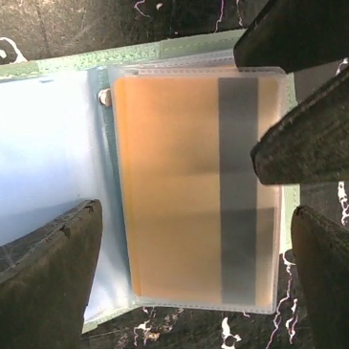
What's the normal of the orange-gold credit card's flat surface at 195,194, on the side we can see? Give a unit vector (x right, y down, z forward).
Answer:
(-0.23, 0.34, -0.91)
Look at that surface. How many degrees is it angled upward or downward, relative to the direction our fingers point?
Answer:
31° up
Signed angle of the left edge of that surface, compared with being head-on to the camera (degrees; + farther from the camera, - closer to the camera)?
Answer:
11
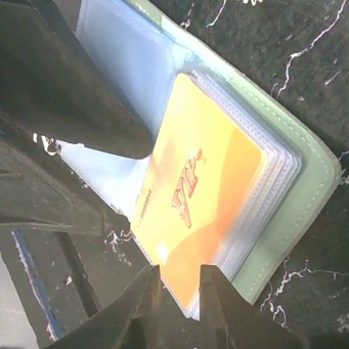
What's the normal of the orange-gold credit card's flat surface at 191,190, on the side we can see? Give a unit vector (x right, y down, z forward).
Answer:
(-0.81, 0.12, -0.58)
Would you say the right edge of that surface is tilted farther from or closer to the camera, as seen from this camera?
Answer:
closer
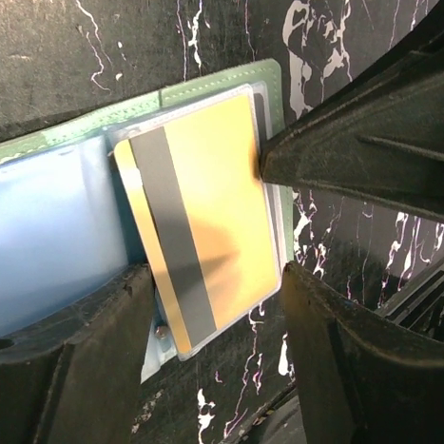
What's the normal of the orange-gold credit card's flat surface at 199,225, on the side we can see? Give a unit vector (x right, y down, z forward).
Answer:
(0.62, 0.26, -0.74)
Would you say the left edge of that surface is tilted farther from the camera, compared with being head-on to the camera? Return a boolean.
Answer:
false
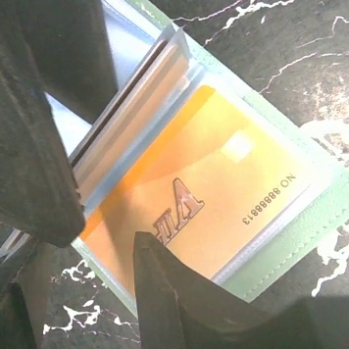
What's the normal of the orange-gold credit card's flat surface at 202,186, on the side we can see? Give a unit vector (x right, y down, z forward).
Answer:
(-0.24, 0.06, -0.97)
